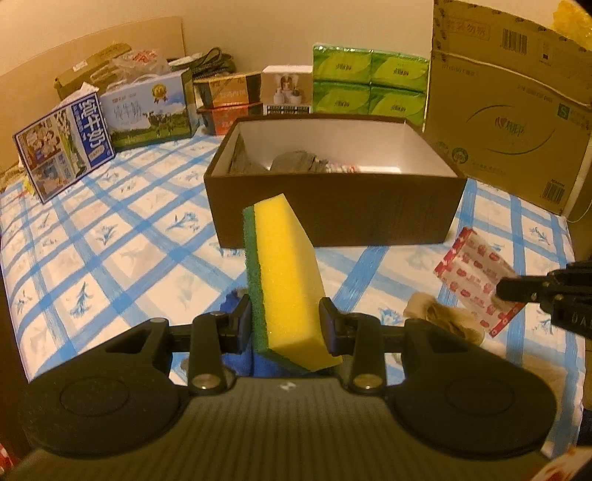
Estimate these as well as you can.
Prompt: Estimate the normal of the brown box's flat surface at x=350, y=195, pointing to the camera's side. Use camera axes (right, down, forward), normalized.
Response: [0.01, 0.67, -0.74]

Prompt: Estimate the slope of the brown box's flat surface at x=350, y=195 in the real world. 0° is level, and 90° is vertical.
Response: 89°

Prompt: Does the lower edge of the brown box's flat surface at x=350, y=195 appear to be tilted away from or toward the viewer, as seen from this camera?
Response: away

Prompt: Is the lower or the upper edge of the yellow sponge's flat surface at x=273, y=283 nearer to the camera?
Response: lower

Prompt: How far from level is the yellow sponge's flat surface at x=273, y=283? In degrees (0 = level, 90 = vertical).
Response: 15°

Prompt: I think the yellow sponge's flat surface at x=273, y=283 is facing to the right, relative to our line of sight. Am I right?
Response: no

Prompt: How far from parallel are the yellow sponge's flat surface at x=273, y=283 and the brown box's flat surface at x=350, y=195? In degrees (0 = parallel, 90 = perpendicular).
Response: 81°

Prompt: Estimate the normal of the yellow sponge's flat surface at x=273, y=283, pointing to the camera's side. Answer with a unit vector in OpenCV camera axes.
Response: [-0.22, -0.61, -0.76]

